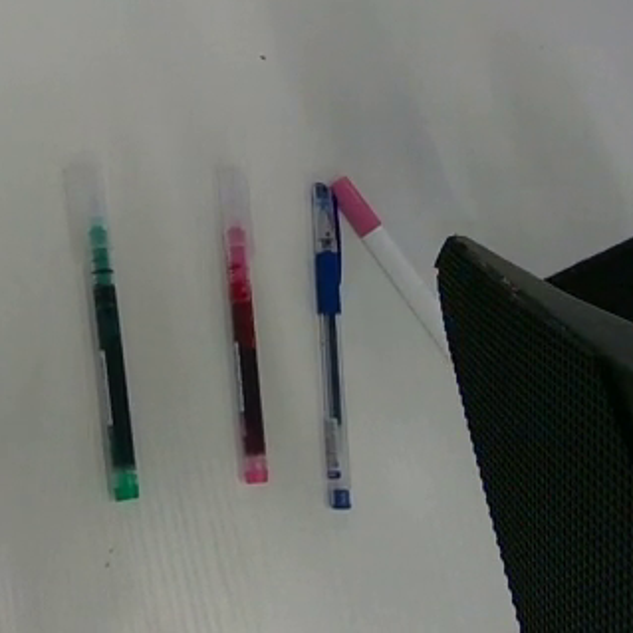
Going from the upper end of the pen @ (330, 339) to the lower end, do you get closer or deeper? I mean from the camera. Closer
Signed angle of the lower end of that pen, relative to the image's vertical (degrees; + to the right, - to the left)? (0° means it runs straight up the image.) 3
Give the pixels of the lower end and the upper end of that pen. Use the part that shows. (338, 508) and (323, 183)
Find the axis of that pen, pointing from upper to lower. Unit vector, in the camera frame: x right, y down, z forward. (0.03, 0.98, -0.20)
